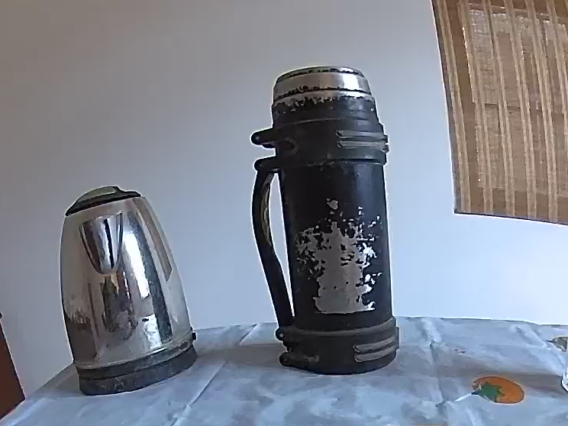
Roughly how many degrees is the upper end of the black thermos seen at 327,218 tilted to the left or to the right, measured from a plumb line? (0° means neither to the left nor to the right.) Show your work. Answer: Ends: upper 321,66; lower 330,375
Axis, lower to upper (right, down, forward): (-0.05, -1.00, -0.04)
Up: (-0.11, -0.99, -0.02)
Result: To the right by 3°.
